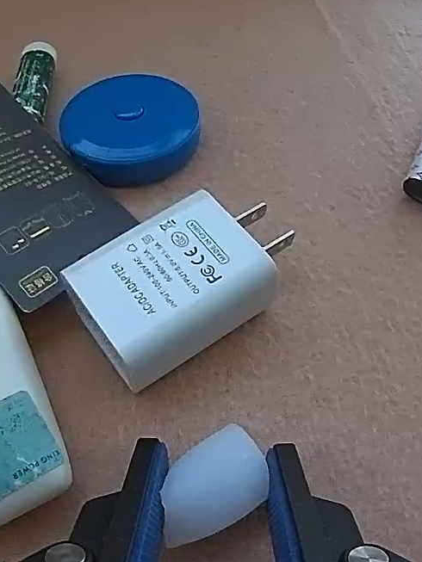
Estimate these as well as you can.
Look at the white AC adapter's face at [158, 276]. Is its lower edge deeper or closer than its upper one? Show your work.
Normal (right, down, forward): (0.04, -0.51, -0.86)
Result: Closer

